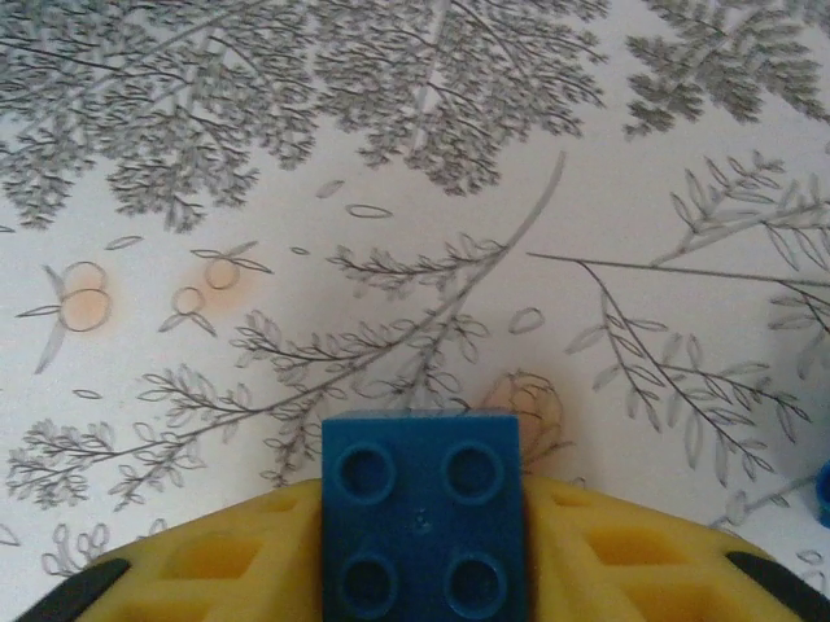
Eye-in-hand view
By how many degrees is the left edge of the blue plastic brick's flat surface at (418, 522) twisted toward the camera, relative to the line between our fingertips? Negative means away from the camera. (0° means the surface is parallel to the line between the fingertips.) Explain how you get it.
Normal (right, down, forward): x=-0.07, y=-0.10, z=-0.99
Line between the fingertips: x=1.00, y=-0.02, z=-0.01
Result: -4
